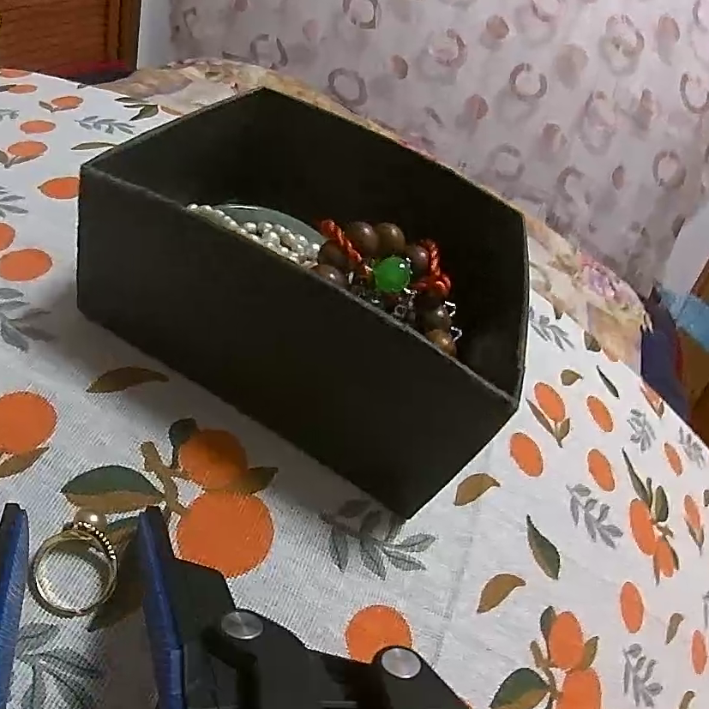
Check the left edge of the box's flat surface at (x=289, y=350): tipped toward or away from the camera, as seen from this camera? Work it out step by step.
Normal (right, down, forward): x=-0.32, y=0.56, z=-0.77
Result: Away.
